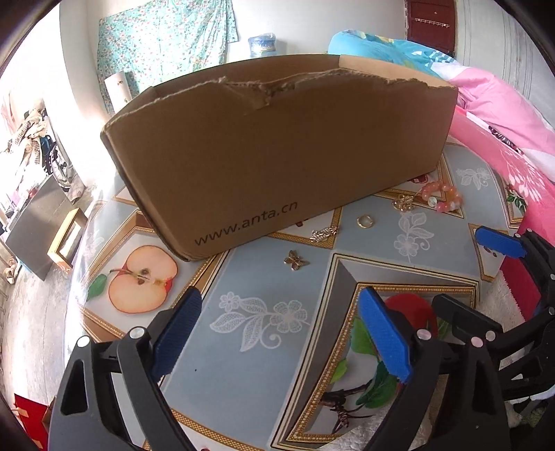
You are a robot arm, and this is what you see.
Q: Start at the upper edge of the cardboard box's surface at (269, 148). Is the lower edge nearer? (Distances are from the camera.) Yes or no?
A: No.
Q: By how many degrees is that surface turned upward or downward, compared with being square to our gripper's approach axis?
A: 35 degrees down.
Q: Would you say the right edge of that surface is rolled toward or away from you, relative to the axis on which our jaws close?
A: Away.
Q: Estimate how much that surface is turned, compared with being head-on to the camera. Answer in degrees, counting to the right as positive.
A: 24
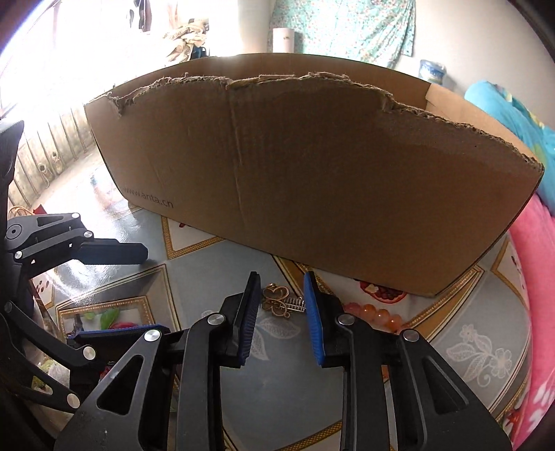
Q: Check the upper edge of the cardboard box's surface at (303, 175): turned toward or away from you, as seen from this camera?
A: Toward.
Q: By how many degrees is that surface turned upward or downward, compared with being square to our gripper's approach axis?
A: 36 degrees down.
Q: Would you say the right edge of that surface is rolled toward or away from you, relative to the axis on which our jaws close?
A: Toward.
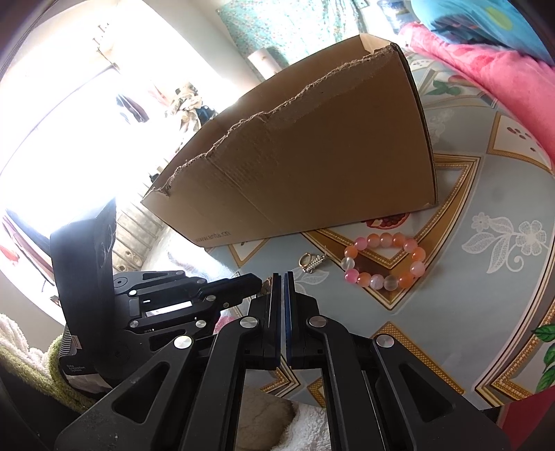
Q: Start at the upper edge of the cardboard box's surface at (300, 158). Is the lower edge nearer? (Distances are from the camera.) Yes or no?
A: No.
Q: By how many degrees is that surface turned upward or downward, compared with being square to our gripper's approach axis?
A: 42 degrees down.
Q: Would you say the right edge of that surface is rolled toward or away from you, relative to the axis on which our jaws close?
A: Toward.
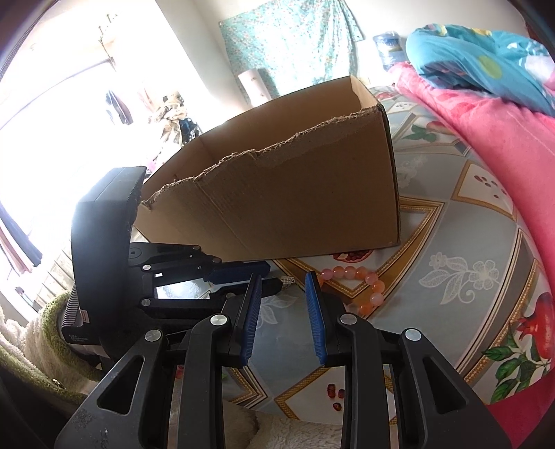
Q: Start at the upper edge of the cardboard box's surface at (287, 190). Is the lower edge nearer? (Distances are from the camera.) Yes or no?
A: No.
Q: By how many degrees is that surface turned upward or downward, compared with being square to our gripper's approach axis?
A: 34 degrees down.
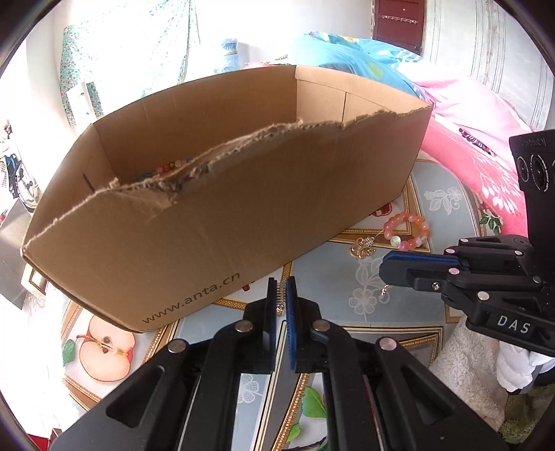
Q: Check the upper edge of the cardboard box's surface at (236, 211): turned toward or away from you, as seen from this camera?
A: Toward.
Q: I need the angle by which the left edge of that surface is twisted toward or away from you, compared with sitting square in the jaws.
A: 32 degrees toward.
